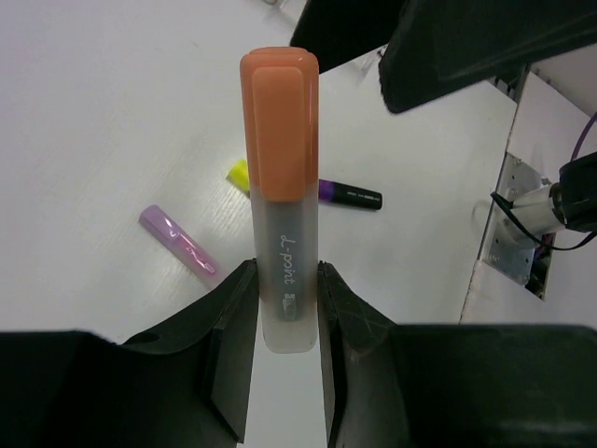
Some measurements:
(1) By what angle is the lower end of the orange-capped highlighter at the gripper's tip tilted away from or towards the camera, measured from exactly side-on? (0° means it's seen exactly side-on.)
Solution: Away from the camera by 30°.
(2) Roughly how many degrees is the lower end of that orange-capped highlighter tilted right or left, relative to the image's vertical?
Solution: Right by 2°.
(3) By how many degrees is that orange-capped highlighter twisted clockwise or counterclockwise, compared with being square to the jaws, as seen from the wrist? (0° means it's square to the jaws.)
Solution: 0°.
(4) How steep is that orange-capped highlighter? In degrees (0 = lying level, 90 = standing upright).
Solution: 40°.
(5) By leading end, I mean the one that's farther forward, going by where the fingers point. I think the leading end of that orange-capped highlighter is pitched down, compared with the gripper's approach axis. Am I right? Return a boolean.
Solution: False
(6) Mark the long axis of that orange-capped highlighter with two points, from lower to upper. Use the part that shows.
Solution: (x=290, y=352) and (x=278, y=47)
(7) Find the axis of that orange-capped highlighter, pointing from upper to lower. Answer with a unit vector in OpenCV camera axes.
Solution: x=0.02, y=0.88, z=0.48
